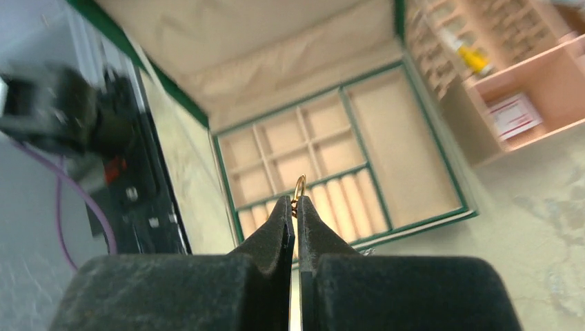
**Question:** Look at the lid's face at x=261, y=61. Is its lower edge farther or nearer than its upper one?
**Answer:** Farther

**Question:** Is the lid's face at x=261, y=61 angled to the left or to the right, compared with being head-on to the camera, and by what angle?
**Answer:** Right by 9°

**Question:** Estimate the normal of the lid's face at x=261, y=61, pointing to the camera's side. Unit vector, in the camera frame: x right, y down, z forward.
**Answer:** [0.19, 0.82, -0.54]

